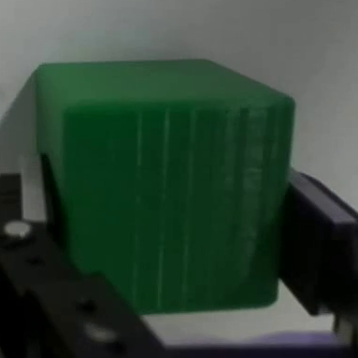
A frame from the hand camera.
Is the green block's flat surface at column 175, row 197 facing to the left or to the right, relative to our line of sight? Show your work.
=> Normal (right, down, forward): x=0.30, y=0.34, z=-0.89
Result: Right.
